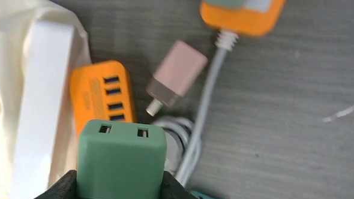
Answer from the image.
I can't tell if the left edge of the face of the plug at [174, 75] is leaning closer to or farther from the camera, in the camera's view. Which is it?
Farther from the camera
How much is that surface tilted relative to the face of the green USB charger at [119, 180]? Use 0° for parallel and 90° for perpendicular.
16°
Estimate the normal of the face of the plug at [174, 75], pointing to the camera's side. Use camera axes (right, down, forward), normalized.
x=-0.13, y=0.09, z=-0.99
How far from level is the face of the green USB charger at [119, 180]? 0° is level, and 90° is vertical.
15°
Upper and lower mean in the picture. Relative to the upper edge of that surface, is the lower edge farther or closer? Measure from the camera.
Farther
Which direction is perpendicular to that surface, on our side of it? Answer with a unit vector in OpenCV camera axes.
x=0.13, y=0.18, z=-0.98
